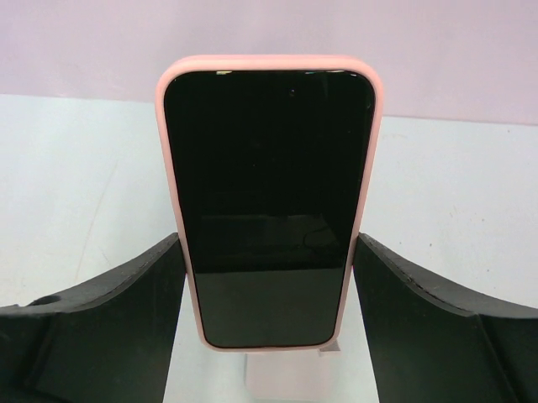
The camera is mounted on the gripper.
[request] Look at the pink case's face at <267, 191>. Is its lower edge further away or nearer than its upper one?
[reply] further away
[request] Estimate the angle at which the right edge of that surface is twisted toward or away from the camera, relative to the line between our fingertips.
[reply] away by 3 degrees
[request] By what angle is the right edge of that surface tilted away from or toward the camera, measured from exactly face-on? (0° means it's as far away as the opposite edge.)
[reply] away by 2 degrees
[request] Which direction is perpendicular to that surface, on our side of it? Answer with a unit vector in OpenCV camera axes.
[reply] (0.04, 0.51, -0.86)
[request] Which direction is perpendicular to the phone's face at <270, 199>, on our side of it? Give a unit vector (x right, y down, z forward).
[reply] (0.04, 0.51, -0.86)
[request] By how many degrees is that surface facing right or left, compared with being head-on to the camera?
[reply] right by 3 degrees
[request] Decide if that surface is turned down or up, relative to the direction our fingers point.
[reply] up
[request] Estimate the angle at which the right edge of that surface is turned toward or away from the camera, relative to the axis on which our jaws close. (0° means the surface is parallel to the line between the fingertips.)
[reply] away by 3 degrees
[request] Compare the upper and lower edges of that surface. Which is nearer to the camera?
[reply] upper
